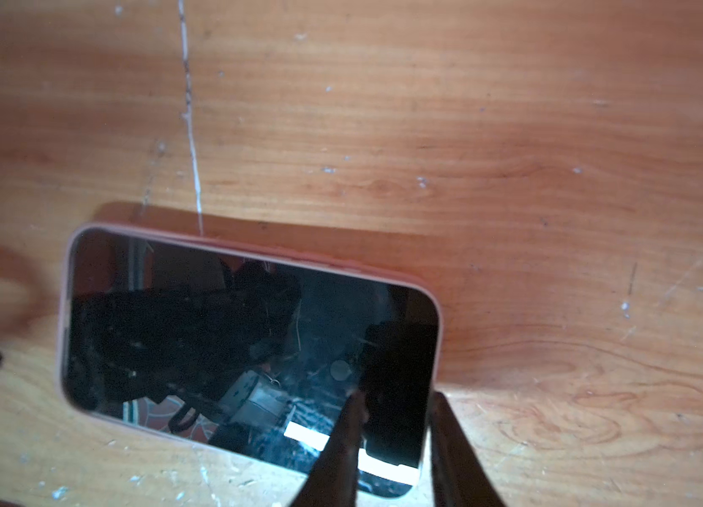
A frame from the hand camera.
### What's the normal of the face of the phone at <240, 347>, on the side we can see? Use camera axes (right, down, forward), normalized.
(-0.23, 0.10, -0.97)

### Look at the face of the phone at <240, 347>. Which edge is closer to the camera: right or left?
right

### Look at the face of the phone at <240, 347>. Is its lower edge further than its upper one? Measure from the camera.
yes

